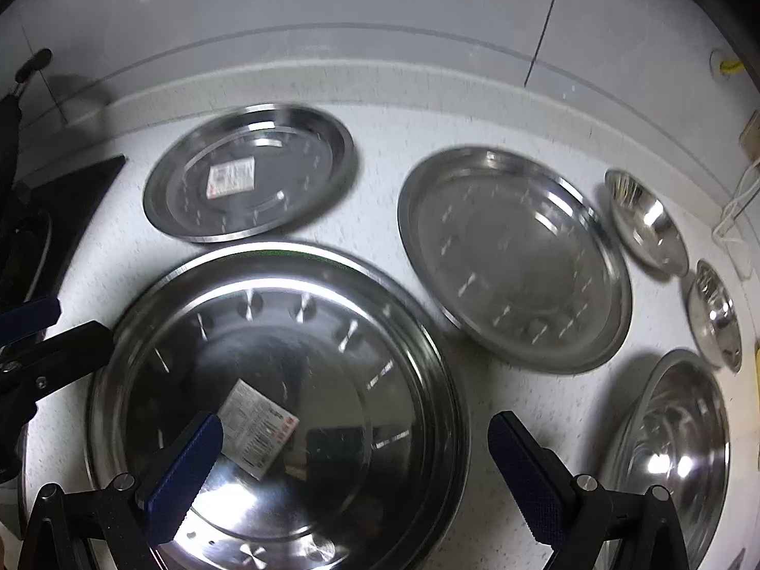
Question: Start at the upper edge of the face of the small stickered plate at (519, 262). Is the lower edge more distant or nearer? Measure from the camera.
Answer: Nearer.

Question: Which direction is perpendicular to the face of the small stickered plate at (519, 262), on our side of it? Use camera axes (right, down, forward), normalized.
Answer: x=0.06, y=-0.50, z=-0.86

